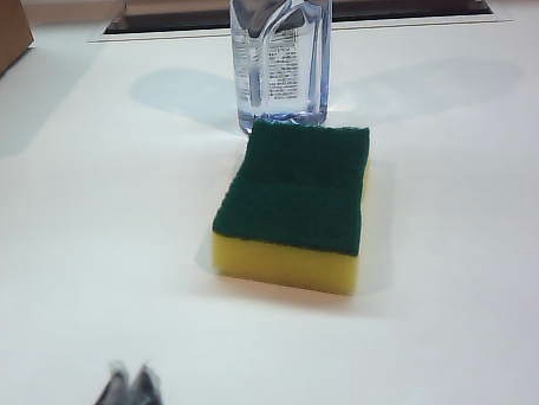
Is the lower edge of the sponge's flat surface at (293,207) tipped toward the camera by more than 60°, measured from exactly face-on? No
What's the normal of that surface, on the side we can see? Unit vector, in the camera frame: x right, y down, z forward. (-0.01, -0.76, -0.65)
